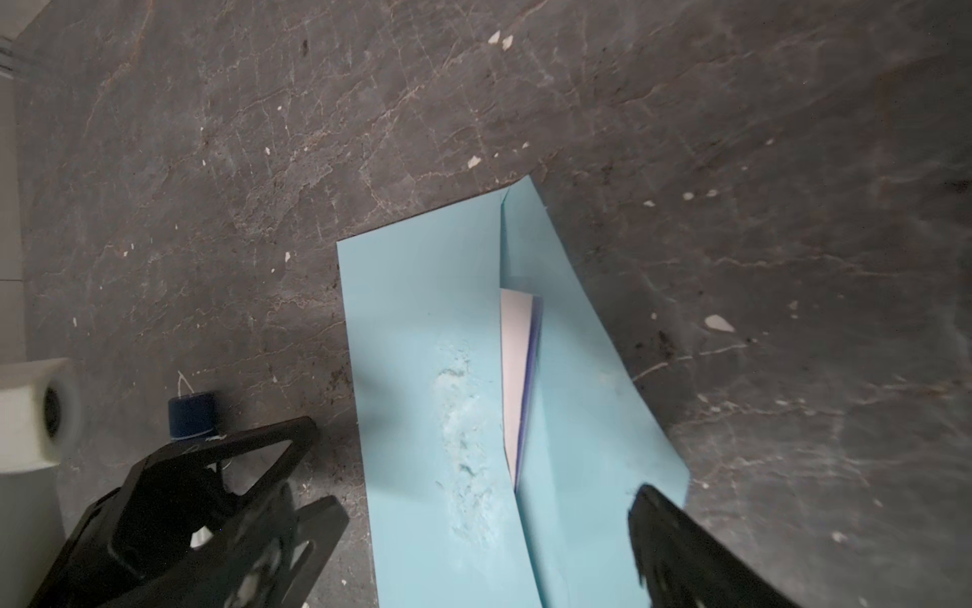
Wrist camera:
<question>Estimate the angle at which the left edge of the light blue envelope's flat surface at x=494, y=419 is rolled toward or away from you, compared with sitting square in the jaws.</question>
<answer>away by 24°</answer>
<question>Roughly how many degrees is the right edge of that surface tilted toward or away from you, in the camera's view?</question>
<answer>toward by 20°</answer>
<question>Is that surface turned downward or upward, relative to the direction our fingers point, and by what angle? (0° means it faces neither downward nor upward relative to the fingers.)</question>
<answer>up by 26°</answer>
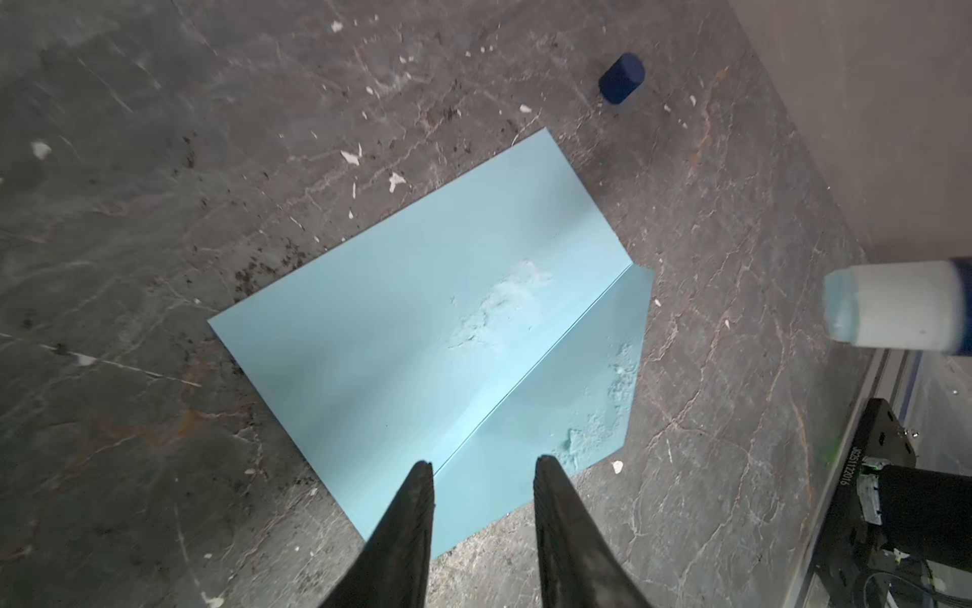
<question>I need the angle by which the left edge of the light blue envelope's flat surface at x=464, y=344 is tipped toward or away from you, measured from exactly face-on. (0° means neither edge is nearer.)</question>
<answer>toward by 20°</answer>
